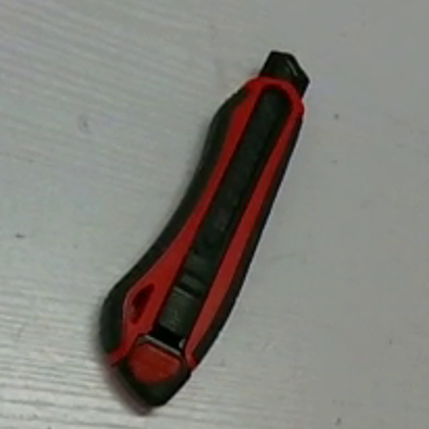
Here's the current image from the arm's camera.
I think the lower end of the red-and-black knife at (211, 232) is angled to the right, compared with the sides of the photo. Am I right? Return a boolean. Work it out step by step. Ends: lower (129, 396); upper (298, 60)
Result: False
